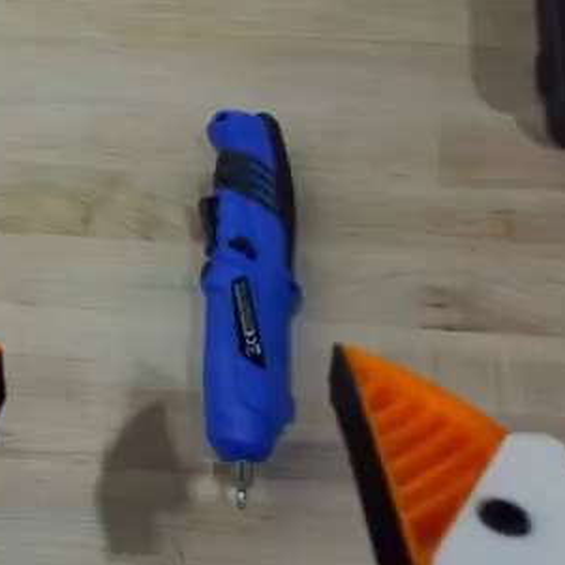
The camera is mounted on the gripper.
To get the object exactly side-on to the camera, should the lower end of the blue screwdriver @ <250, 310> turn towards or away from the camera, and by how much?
turn it 18 degrees away from the camera
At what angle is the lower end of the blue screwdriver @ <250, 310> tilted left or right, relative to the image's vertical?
0 degrees
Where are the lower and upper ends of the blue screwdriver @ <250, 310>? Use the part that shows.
<248, 507> and <251, 110>
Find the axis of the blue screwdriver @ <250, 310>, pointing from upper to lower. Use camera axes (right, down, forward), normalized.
(0.01, 0.95, -0.32)
